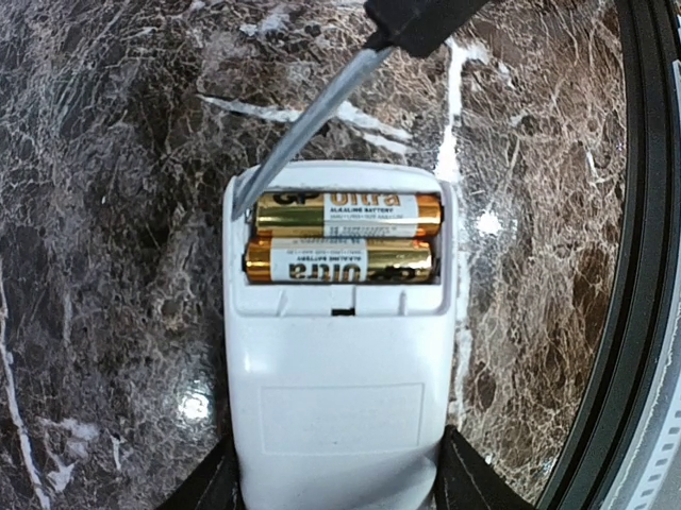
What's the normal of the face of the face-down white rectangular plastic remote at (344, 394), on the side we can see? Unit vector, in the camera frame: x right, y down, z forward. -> [0.10, 0.02, -0.99]
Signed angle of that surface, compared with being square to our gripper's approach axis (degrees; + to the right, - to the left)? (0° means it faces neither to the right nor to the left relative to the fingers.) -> 6
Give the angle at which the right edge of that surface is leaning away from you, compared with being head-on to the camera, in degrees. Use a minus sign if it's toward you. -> 7
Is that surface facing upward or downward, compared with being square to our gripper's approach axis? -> upward
